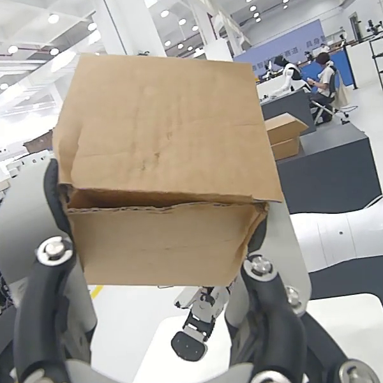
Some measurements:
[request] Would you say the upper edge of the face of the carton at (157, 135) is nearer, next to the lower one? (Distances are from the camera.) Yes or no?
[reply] no
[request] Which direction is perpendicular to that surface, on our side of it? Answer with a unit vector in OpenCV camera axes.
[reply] [0.12, -0.53, -0.84]
